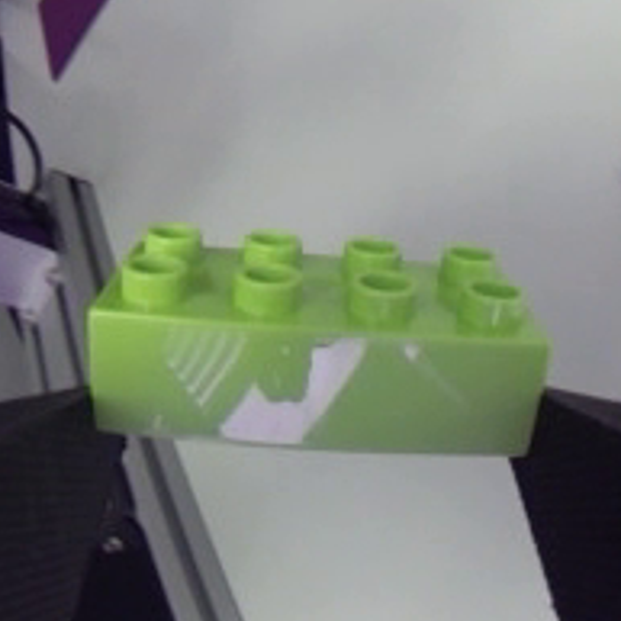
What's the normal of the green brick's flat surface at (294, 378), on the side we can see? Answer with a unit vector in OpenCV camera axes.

x=-0.01, y=0.32, z=-0.95

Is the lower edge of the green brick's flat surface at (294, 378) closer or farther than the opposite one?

farther

